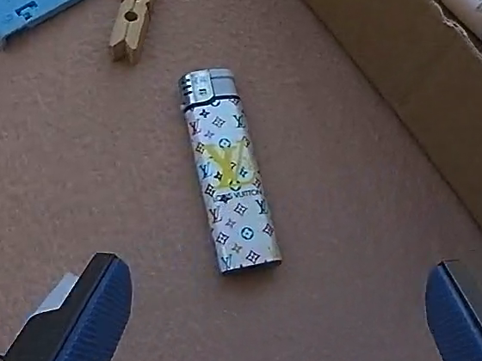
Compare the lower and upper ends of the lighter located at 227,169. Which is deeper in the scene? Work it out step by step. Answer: Ends: upper 203,69; lower 252,269
Axis, lower to upper (right, down, forward): (-0.23, -0.92, 0.33)
Result: Upper.
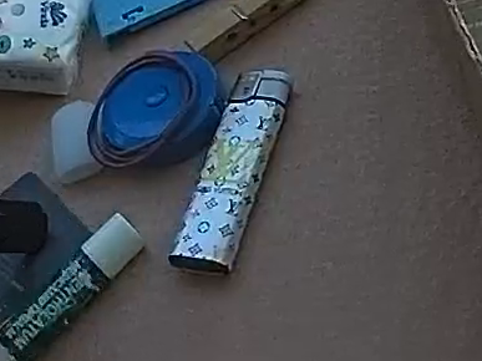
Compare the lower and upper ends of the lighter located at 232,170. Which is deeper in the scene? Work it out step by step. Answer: Ends: upper 269,66; lower 198,275
Axis, lower to upper (right, down, forward): (0.28, -0.83, 0.48)
Result: Upper.
